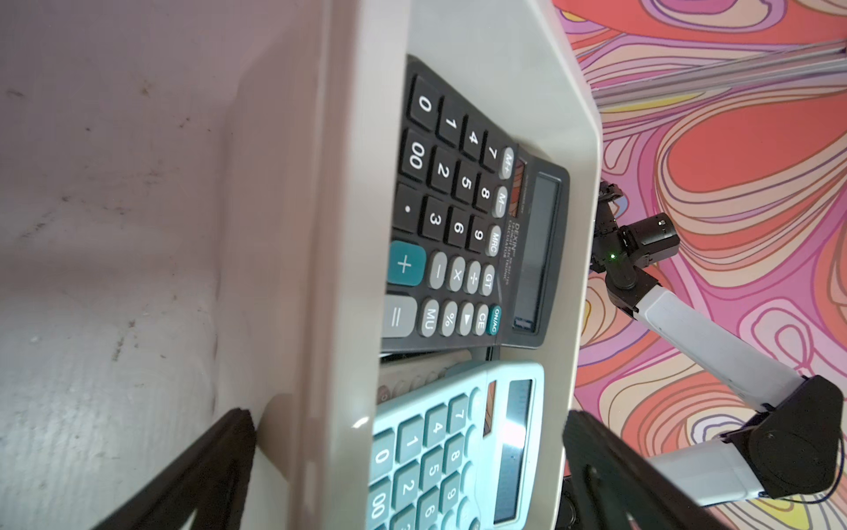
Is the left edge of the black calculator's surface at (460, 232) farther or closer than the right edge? Closer
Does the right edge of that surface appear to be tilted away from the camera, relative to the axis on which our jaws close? Yes
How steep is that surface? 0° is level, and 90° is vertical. 9 deg
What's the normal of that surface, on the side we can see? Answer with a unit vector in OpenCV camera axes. (0.65, 0.11, -0.75)
